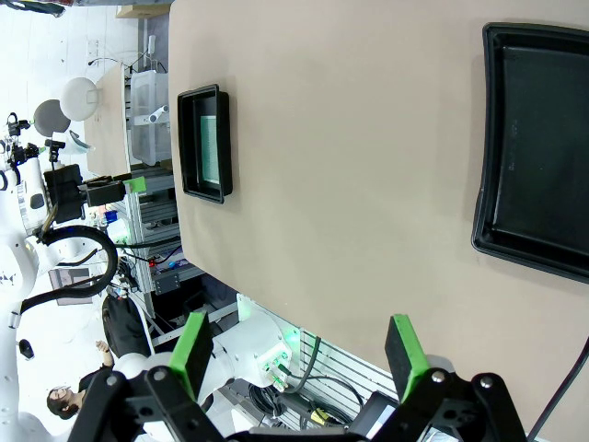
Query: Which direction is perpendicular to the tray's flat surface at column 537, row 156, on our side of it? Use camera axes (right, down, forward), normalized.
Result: (-0.69, 0.21, -0.69)
